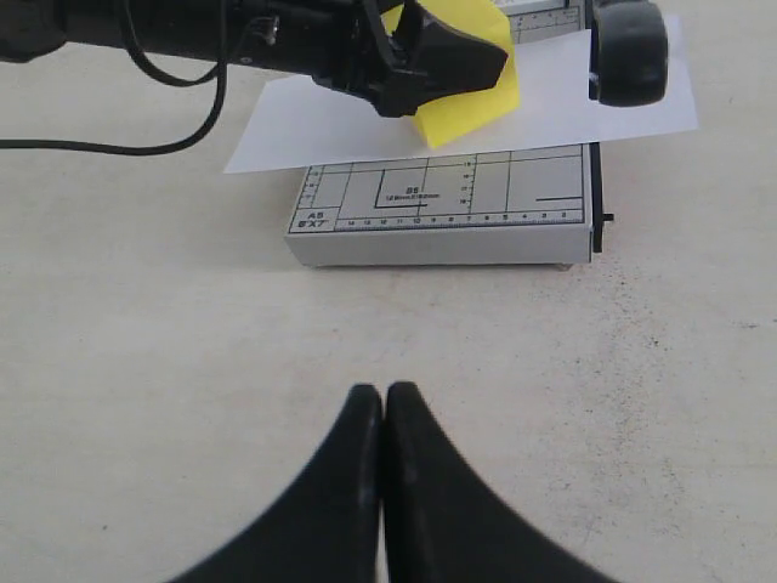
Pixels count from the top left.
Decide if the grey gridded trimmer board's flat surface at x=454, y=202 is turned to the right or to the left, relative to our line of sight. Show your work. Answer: Normal (right, down, forward): [-0.26, -0.56, -0.79]
Result: To the left
